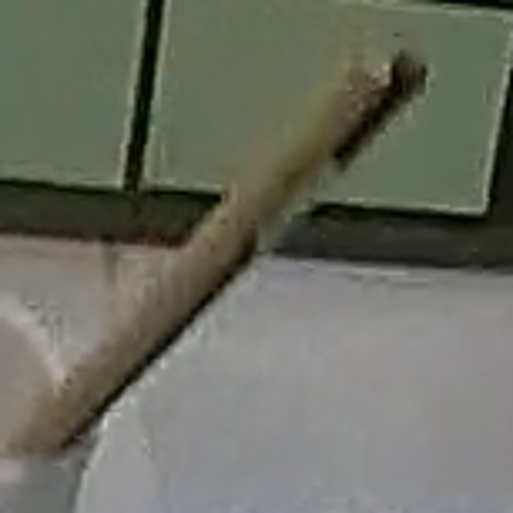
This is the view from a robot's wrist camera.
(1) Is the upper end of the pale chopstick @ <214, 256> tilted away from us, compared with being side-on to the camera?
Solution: no
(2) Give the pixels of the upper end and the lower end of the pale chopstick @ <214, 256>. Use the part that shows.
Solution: <405, 51> and <20, 459>
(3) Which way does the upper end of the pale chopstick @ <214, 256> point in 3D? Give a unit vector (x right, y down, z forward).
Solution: x=0.62, y=-0.64, z=-0.44
